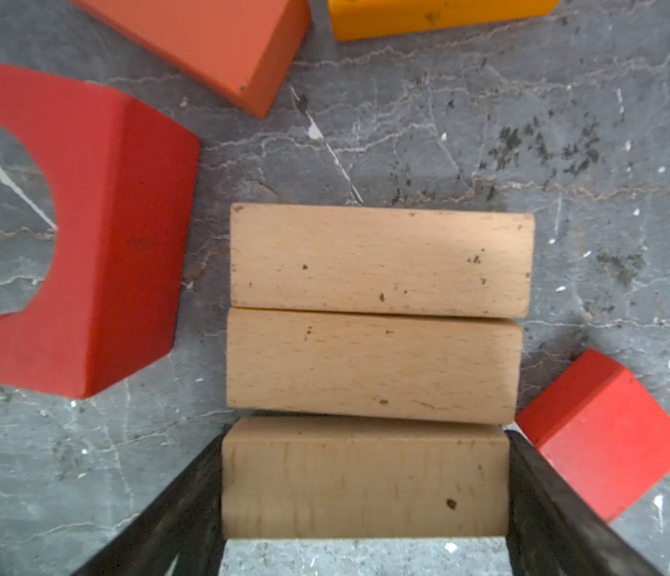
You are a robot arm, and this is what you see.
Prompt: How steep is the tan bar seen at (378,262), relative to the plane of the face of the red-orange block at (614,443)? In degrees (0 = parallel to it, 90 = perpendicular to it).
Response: 2°

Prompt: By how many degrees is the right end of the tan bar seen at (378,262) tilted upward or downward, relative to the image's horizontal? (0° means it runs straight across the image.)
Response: 2° down

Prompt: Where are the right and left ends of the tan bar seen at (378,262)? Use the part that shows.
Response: (531,268) and (229,256)

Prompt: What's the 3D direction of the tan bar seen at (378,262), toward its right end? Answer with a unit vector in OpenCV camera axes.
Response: x=0.99, y=0.04, z=-0.11

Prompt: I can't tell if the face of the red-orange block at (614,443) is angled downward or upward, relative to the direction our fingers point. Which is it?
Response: Up

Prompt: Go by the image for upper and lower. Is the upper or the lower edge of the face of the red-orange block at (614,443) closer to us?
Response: Upper

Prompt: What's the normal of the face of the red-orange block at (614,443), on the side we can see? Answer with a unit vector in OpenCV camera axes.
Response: x=-0.15, y=0.13, z=-0.98

